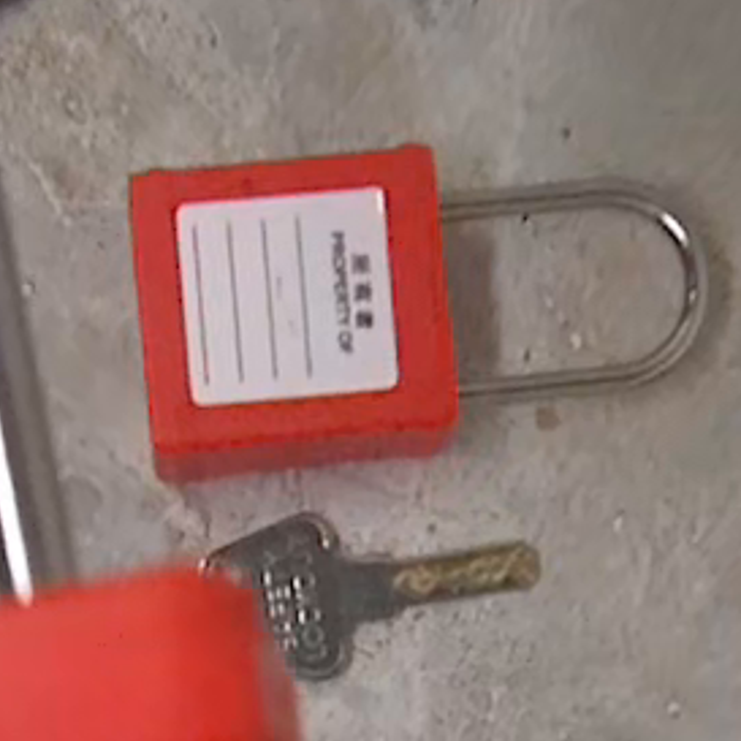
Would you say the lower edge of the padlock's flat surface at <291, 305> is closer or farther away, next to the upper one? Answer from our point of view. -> Closer
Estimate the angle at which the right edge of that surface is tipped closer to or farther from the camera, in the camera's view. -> Farther by 3 deg
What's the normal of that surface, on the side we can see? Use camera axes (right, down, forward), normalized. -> [0.09, -0.27, -0.96]
